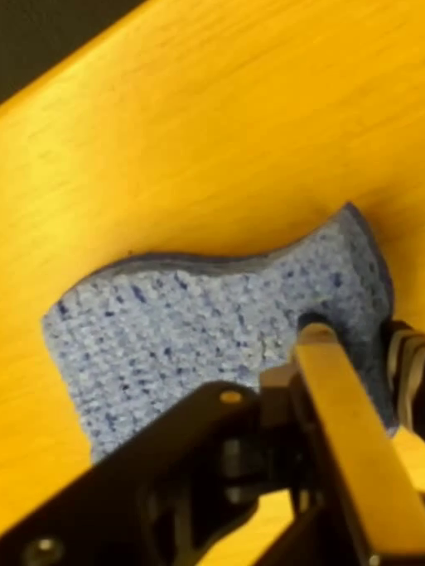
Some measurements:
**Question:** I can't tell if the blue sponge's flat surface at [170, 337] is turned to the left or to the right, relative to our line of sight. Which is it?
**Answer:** to the left

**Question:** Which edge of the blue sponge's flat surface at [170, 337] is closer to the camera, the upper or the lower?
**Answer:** the upper edge

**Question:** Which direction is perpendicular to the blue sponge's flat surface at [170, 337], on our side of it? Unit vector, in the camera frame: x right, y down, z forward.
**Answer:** x=-0.32, y=0.32, z=-0.89

